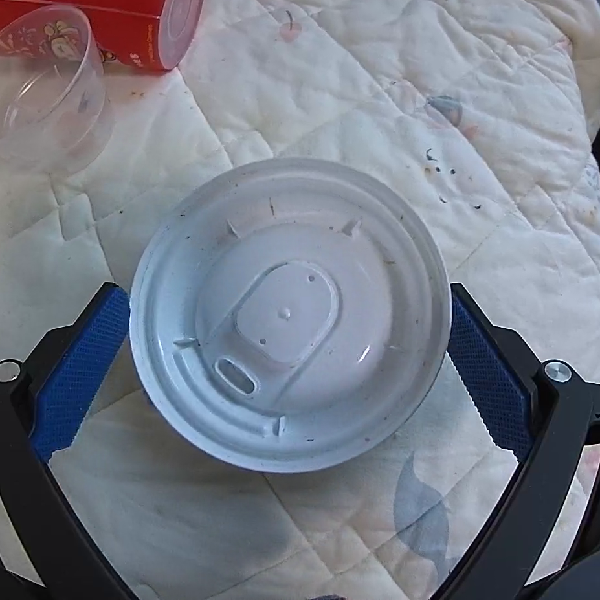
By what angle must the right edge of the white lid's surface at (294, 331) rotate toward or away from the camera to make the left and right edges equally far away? Turn it 2° away from the camera
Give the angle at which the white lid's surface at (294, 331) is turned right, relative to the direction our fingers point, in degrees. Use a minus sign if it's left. -6
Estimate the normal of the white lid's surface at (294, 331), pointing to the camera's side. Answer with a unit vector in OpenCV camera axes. x=-0.02, y=-0.18, z=-0.98
